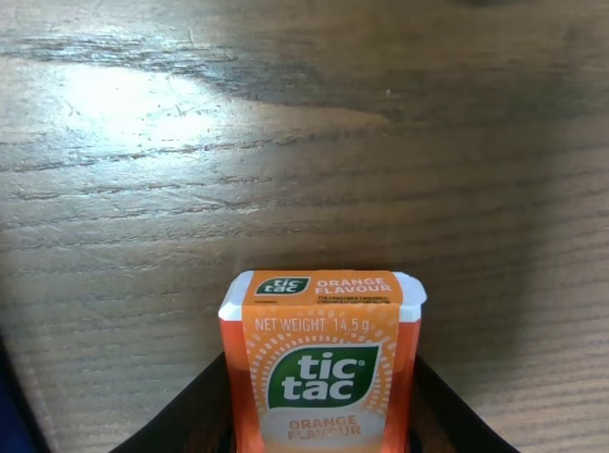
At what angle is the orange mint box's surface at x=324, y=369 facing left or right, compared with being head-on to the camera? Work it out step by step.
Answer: Normal (right, down, forward): [-0.01, 0.30, -0.96]
Result: 3° right
